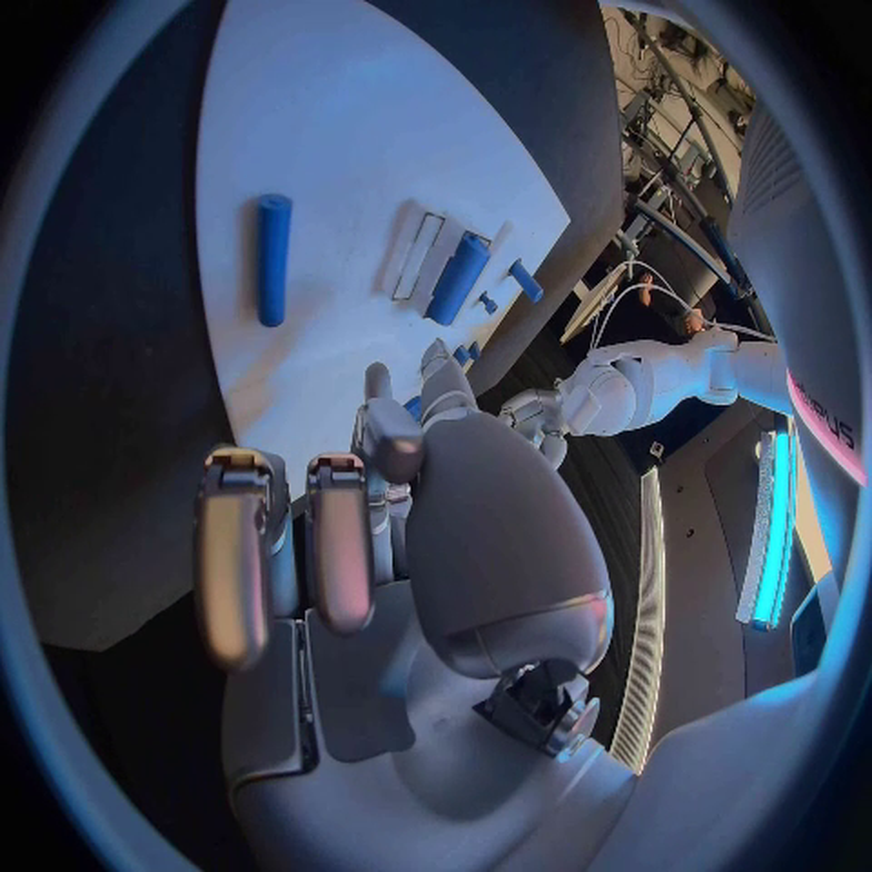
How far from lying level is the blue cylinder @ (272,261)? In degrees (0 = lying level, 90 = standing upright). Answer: 3 deg
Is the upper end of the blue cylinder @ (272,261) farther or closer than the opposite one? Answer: closer
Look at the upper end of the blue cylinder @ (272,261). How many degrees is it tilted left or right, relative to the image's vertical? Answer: right by 2 deg
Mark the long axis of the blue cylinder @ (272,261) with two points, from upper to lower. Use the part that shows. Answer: (276,195) and (272,326)
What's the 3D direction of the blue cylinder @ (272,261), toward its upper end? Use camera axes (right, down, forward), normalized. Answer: x=0.42, y=-0.54, z=-0.73
